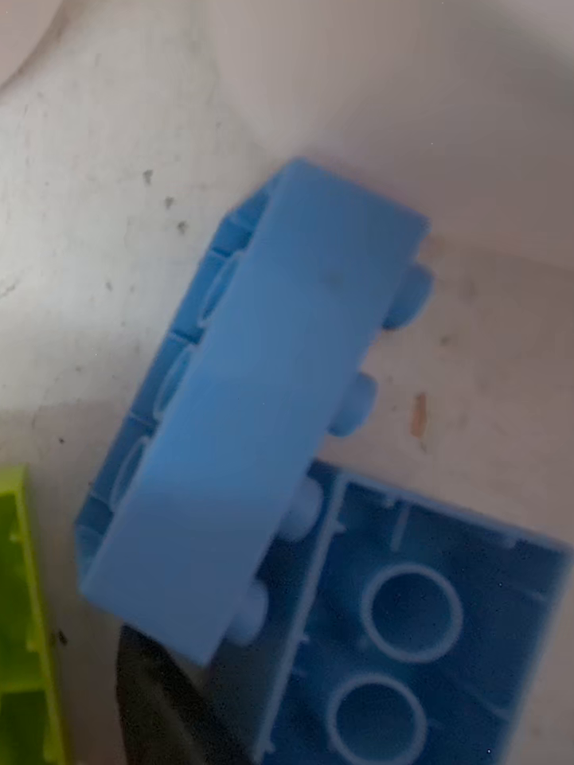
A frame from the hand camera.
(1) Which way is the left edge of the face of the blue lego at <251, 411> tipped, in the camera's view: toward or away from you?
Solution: Toward me.
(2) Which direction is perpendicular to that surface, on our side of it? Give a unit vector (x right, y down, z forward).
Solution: (0.33, 0.03, -0.94)
